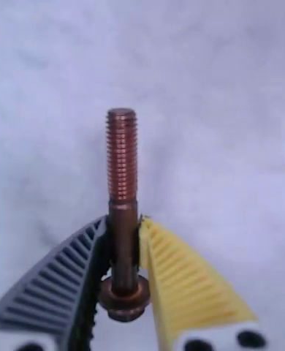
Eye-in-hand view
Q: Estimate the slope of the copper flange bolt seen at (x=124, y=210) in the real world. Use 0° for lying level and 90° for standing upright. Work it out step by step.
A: Ends: upper (x=120, y=108); lower (x=127, y=321)
Axis, lower to upper (right, down, forward): (-0.01, -0.94, -0.35)
Up: (-0.12, 0.39, -0.91)
Result: 2 degrees
